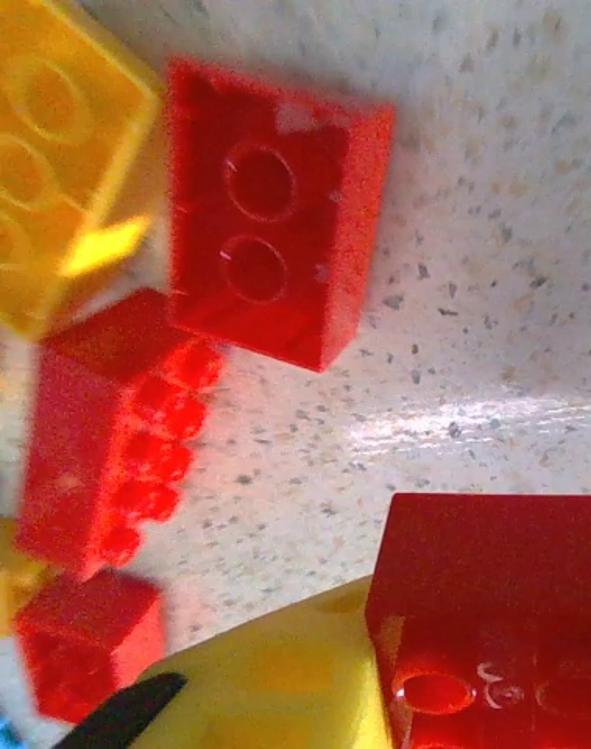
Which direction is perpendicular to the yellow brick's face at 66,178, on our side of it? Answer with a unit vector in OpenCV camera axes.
x=-0.49, y=0.41, z=-0.77
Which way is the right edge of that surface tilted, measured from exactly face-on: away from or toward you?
Toward
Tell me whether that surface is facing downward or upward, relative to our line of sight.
Down
